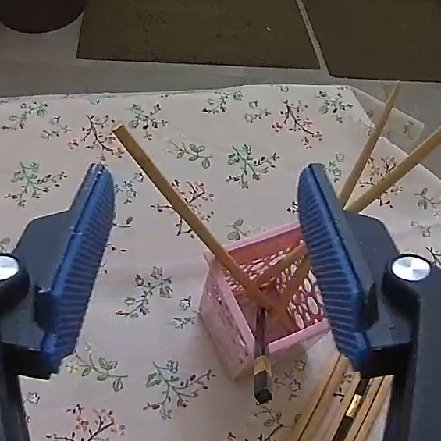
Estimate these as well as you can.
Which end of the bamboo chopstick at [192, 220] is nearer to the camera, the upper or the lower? The upper end.
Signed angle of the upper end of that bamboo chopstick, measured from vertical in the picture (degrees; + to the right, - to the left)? -40
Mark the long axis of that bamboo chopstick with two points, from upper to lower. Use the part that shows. [117, 126] and [271, 311]
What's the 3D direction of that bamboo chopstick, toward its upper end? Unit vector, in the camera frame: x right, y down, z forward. x=-0.51, y=-0.65, z=-0.57
